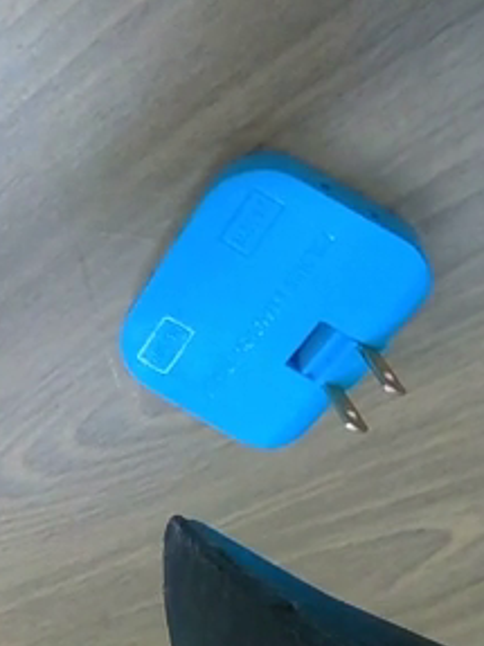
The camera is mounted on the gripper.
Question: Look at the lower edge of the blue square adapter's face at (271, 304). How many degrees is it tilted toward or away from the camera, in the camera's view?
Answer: away by 23°

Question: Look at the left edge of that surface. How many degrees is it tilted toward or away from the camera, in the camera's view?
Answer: away by 3°

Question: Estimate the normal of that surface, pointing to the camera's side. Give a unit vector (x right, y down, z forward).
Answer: (-0.07, 0.40, -0.91)

